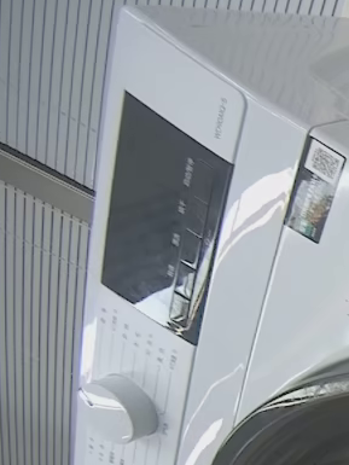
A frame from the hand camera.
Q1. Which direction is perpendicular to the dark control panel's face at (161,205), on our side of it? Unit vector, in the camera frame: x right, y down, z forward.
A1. [-0.73, 0.21, -0.65]

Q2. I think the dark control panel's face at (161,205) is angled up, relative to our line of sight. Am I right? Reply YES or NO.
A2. NO

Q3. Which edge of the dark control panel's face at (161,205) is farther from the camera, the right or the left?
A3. left

